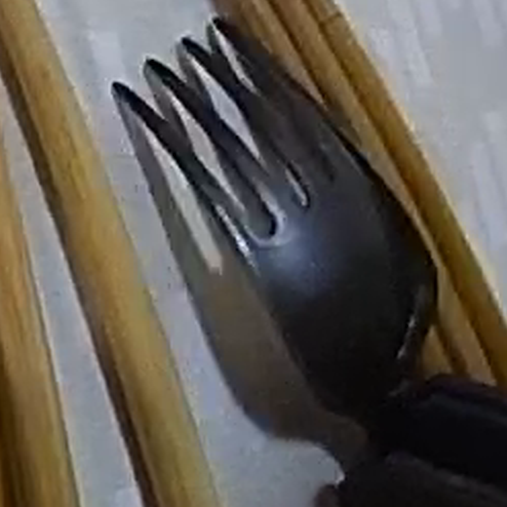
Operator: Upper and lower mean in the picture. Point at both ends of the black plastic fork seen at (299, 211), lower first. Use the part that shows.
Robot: (408, 392) and (180, 35)
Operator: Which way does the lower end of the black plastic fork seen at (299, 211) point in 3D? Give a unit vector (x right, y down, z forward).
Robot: x=0.55, y=0.83, z=-0.05
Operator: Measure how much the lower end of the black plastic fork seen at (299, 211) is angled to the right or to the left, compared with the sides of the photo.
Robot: Right by 32 deg.
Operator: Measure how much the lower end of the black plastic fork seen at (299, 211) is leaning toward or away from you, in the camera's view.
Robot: Toward by 3 deg.
